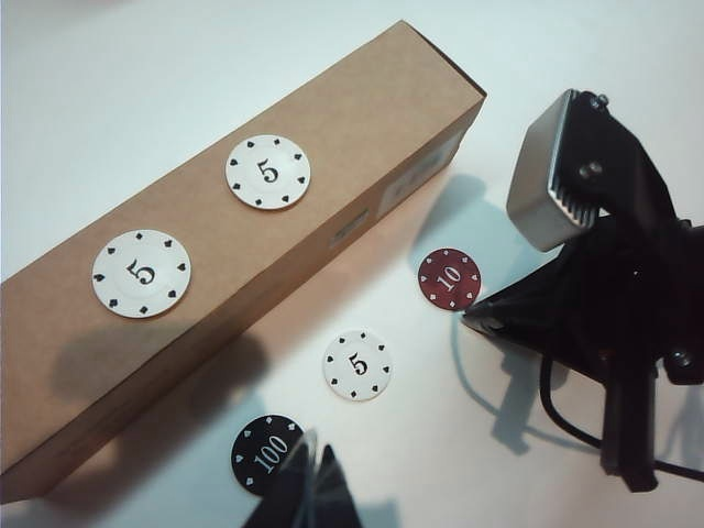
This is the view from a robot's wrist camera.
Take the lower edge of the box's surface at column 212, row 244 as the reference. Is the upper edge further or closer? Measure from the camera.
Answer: further
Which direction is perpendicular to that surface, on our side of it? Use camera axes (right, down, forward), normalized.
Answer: (0.13, -0.31, -0.94)
